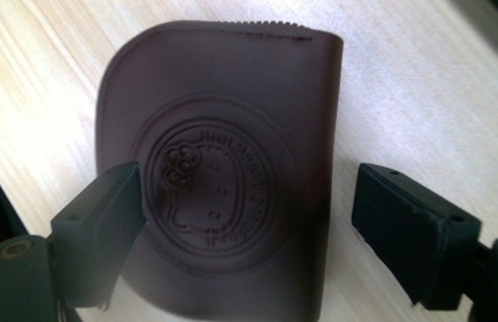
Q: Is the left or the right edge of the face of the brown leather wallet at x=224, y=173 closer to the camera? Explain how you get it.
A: Normal (right, down, forward): (-0.20, 0.10, -0.98)
Result: The right edge.
